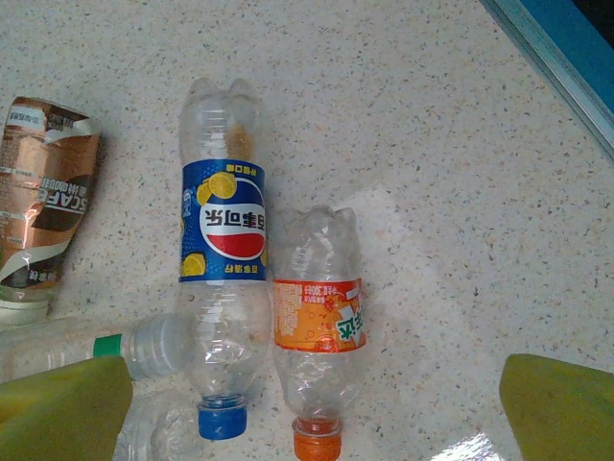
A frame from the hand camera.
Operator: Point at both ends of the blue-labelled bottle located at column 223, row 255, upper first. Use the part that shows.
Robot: column 220, row 78 and column 228, row 438
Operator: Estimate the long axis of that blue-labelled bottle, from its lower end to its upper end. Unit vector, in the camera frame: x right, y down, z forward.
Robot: x=-0.05, y=-0.99, z=0.11
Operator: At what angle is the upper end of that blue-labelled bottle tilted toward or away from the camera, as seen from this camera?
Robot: away from the camera by 4°
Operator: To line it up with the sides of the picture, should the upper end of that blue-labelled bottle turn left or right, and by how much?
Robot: turn it right by 1°
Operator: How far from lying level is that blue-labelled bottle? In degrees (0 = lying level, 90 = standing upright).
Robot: 5°
